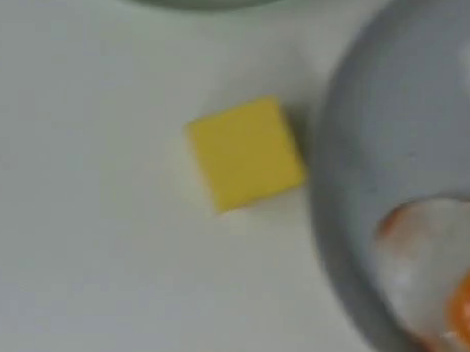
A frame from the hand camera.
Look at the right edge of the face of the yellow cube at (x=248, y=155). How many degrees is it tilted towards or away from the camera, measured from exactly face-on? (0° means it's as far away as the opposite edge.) away from the camera by 1°
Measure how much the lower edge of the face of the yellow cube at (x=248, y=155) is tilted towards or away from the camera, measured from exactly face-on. towards the camera by 6°
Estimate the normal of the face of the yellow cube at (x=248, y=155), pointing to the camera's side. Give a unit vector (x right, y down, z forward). [0.01, -0.09, -1.00]
